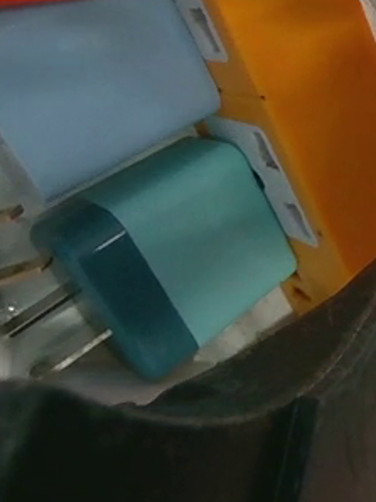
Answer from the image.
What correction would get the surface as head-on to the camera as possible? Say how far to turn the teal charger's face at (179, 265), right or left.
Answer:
turn it 24° left
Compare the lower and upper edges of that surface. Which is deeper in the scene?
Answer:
lower
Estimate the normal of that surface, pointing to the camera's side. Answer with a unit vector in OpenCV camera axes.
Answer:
(0.41, 0.18, -0.89)
